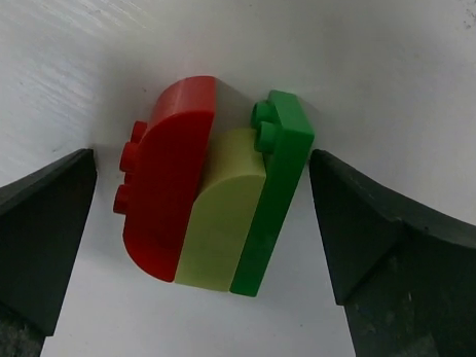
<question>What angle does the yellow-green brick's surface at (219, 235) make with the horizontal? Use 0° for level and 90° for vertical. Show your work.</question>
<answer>Normal (right, down, forward): [0.05, 0.55, -0.84]
Up: [0.06, 0.54, -0.84]
Result: 0°.</answer>
